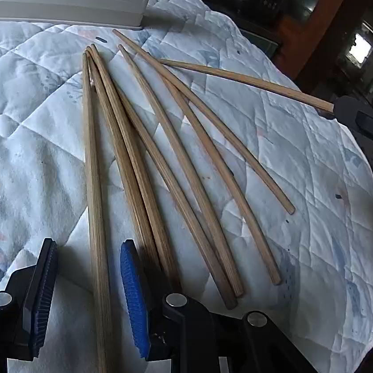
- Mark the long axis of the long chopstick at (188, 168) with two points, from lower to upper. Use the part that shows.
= (240, 296) and (121, 48)
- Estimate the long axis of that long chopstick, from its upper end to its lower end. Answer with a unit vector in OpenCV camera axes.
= [0.38, 0.84, -0.40]
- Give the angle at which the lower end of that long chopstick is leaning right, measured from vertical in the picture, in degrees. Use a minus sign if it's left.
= 25
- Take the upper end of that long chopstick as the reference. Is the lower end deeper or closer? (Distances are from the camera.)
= Closer
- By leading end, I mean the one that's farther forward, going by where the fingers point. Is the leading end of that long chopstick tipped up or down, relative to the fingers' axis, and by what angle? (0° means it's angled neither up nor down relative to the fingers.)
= 42 degrees up
